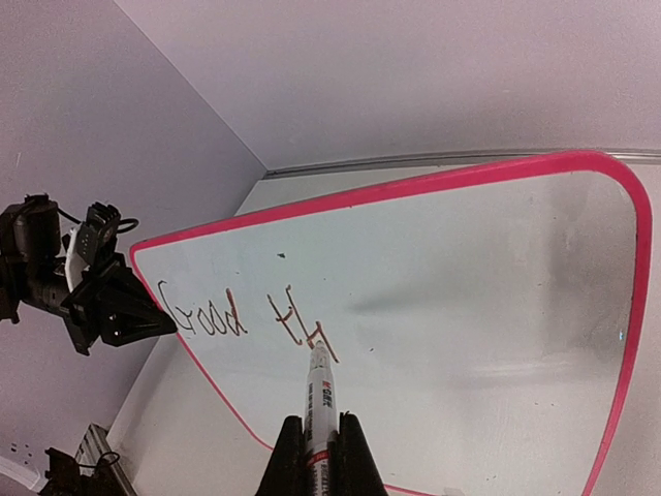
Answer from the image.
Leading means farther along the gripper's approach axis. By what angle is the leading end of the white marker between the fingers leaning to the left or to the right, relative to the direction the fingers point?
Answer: 0 degrees
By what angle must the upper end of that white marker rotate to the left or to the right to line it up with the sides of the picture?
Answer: Turn it to the left by 1 degree
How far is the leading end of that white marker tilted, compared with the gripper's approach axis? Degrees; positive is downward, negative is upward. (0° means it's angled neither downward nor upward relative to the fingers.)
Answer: 23
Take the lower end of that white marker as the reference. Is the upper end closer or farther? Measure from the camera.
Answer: Farther
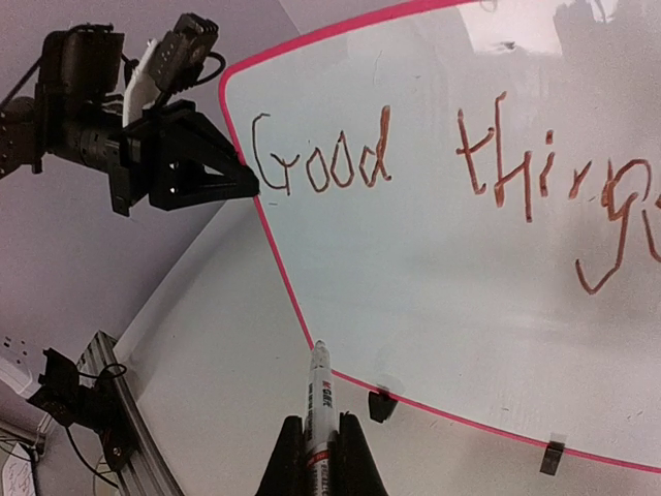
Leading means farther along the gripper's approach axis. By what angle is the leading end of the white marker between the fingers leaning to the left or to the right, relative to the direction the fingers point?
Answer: 0 degrees
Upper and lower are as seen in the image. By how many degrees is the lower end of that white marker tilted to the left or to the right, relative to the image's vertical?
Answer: To the left by 1 degree
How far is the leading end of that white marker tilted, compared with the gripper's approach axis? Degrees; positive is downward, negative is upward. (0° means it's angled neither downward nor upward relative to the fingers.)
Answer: 15
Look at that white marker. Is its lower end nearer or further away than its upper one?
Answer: Nearer
